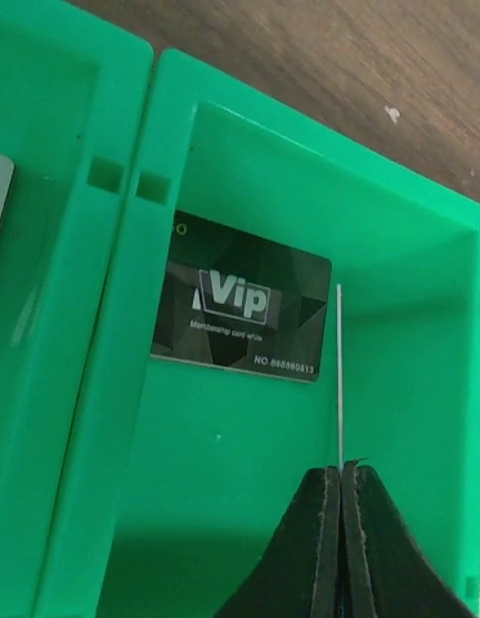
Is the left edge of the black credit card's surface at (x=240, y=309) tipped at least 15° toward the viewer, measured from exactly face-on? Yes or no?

yes

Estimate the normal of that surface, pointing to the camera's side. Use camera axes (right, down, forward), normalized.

[0.40, -0.09, -0.91]

